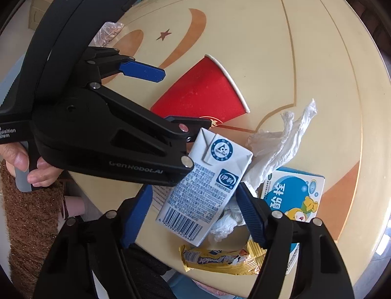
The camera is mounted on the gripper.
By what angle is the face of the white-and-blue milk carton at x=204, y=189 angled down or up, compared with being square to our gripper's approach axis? Up by 16 deg
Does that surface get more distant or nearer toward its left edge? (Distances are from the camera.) More distant
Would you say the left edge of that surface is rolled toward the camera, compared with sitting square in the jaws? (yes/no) No
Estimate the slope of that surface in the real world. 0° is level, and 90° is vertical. 12 deg
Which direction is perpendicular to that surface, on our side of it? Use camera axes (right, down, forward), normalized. (-0.27, -0.01, -0.96)
